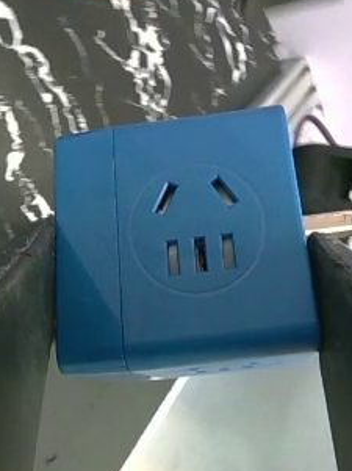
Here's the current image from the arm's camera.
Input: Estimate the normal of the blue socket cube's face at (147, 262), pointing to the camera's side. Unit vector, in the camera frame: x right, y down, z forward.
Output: x=-0.14, y=-0.25, z=-0.96
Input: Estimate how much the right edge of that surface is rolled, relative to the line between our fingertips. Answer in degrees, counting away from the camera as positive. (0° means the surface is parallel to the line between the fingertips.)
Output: -7
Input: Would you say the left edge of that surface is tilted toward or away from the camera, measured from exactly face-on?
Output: away
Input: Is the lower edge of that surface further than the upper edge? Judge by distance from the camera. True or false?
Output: false
